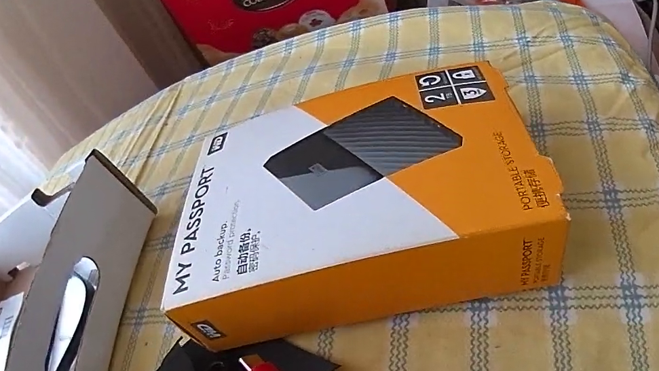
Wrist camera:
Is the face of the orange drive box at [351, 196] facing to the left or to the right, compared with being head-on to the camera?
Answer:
to the left
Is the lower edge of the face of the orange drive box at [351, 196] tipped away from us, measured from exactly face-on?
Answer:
no
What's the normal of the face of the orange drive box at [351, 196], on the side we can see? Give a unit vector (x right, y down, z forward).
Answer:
(-0.34, -0.67, -0.66)
